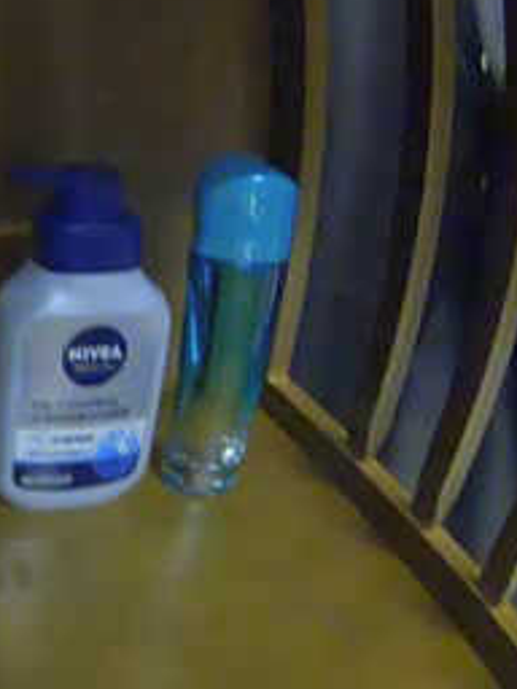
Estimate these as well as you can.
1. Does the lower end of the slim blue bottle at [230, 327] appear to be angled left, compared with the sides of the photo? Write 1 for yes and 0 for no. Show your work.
Ends: lower [193, 496]; upper [249, 156]
Result: 1
